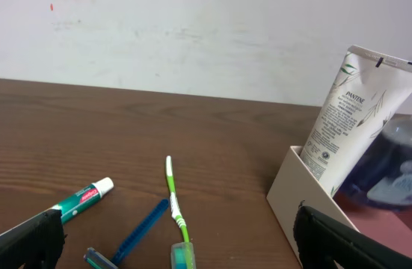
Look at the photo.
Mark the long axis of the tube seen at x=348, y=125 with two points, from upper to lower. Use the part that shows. x=391, y=52 and x=312, y=186
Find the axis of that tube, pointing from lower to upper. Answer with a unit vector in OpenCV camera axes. [0.26, -0.88, -0.41]
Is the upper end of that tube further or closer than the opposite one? Closer.
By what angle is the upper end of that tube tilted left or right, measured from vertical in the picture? Right by 30 degrees.
